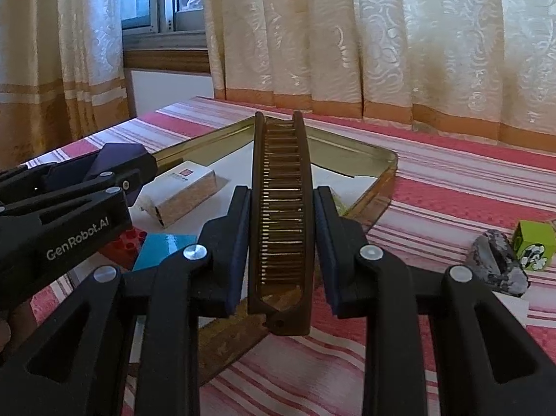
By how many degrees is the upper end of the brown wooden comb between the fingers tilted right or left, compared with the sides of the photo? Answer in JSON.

{"direction": "right", "degrees": 1}

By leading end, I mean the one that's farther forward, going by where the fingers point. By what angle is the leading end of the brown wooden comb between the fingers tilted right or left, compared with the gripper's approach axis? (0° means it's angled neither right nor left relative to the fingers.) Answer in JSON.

{"direction": "right", "degrees": 1}

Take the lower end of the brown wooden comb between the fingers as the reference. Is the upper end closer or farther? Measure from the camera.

Farther

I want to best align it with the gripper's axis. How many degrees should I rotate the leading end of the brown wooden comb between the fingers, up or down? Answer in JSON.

{"turn": "down", "degrees": 33}

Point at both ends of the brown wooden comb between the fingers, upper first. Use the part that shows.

<283, 111> and <279, 335>

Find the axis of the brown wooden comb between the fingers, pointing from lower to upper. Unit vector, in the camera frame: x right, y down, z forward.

[0.03, -0.91, 0.42]

